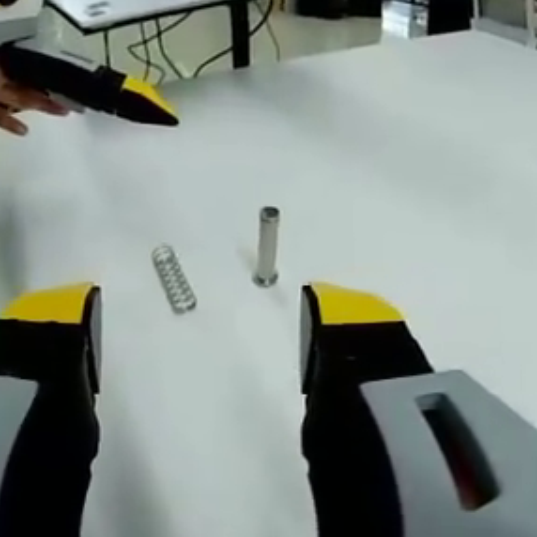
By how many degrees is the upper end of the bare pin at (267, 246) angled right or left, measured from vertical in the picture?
right by 4°

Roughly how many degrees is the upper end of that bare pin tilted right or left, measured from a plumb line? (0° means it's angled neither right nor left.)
0°

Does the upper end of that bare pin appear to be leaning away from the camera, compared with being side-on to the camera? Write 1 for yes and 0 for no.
0

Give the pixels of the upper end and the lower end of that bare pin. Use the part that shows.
(270, 207) and (264, 286)

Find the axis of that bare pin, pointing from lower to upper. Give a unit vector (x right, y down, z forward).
(0.04, -0.67, -0.74)

